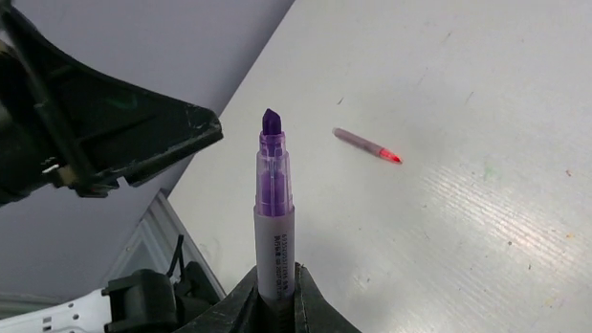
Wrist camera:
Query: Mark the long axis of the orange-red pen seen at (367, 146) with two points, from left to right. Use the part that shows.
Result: (332, 130) and (401, 161)
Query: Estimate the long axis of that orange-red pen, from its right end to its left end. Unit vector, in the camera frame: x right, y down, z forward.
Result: [-0.61, -0.36, 0.71]
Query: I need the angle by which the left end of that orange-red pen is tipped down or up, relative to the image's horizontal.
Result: 24 deg up.
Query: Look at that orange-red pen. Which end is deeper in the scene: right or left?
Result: Left.
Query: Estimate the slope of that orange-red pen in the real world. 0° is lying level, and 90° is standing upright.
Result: 0 deg.
